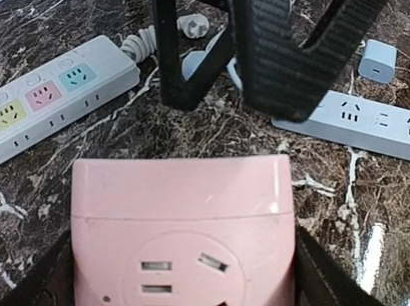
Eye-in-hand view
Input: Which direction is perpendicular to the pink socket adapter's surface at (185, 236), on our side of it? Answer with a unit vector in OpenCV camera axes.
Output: [0.07, -0.12, -0.99]
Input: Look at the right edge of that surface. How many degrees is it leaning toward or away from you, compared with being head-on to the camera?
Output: Away by 1°.
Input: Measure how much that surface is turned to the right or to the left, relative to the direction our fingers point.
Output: Right by 2°.
